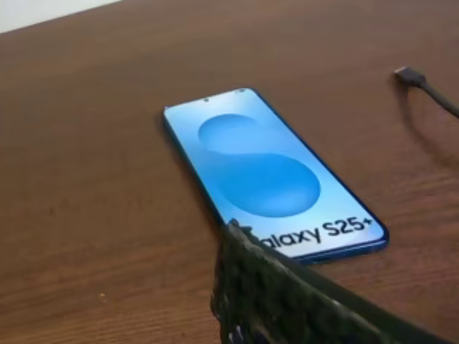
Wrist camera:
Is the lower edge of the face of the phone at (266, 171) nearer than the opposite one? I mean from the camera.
yes
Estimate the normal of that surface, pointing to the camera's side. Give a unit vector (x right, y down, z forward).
x=-0.02, y=-0.70, z=-0.71
